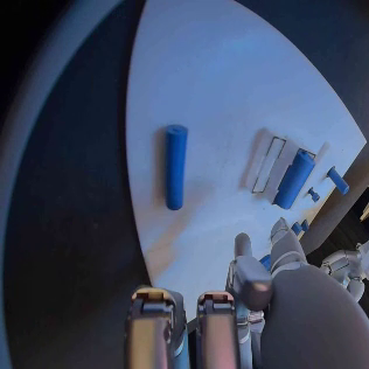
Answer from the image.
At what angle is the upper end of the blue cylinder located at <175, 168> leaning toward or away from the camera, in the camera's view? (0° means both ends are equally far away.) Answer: 28 degrees toward
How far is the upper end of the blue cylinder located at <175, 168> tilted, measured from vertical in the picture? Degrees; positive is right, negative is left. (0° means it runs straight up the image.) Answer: 2
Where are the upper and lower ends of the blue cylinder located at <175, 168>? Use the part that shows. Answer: <177, 125> and <174, 209>
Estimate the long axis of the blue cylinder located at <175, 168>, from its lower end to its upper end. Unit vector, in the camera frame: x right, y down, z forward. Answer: (0.03, -0.86, -0.52)
